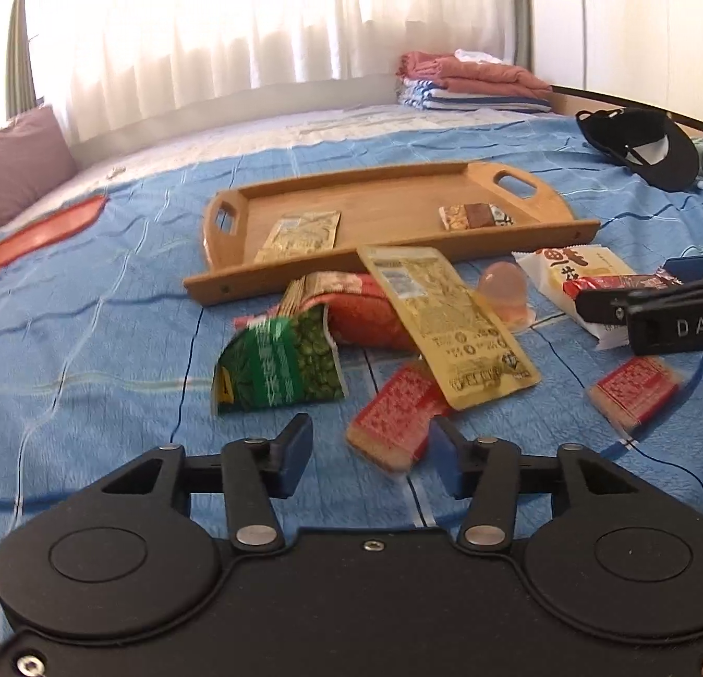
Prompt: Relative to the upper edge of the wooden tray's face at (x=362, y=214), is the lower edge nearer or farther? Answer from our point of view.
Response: Nearer.

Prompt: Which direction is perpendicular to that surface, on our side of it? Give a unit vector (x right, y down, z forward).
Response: x=-0.08, y=-0.80, z=-0.59

